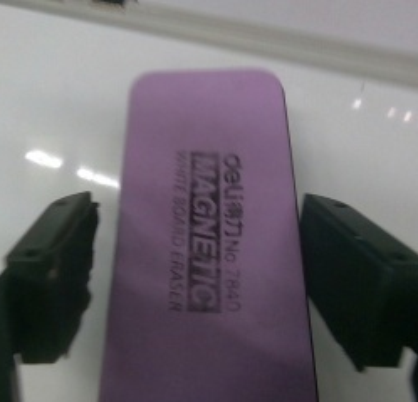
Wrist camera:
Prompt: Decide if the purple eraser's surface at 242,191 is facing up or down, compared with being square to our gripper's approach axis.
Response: Up.

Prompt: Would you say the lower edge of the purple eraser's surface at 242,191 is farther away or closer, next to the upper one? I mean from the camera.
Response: Closer.

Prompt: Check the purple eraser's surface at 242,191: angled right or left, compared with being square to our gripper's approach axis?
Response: Left.

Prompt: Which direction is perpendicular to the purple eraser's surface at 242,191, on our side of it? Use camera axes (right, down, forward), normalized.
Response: x=-0.01, y=-0.37, z=-0.93

